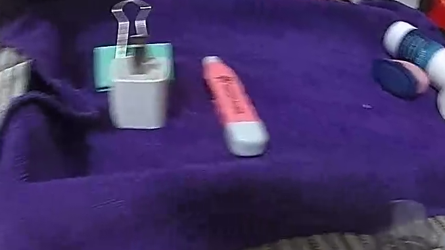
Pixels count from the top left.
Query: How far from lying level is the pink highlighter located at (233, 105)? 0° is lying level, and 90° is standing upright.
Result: 0 degrees.
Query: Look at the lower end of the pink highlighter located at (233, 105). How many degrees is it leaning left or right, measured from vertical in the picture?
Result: Right by 25 degrees.
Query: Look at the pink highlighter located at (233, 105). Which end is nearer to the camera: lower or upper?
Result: Lower.
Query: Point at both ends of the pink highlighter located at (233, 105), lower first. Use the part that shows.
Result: (255, 156) and (208, 56)
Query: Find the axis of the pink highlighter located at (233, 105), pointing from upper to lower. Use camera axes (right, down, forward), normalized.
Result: [0.23, 0.60, -0.76]
